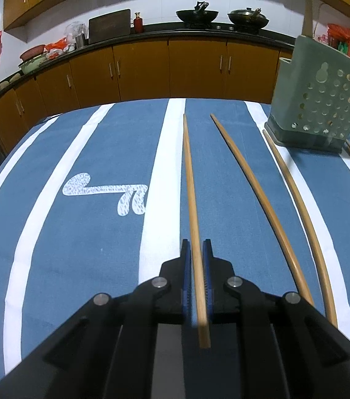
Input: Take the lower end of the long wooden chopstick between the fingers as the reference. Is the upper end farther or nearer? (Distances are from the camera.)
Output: farther
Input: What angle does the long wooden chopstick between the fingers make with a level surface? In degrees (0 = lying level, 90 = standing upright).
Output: 2°
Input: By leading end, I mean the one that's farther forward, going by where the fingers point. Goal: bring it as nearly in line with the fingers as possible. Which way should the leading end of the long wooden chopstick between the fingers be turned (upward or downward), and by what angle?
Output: turn it down by 34°
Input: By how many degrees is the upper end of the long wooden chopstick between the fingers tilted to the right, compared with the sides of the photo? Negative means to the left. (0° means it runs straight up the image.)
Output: -5
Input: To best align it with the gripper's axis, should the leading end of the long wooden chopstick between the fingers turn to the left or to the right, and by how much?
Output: turn it right by 5°
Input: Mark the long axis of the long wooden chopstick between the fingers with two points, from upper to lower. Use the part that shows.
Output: [184, 113] and [205, 348]
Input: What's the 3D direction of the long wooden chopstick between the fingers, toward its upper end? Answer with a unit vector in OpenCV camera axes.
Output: (-0.01, -0.75, 0.66)
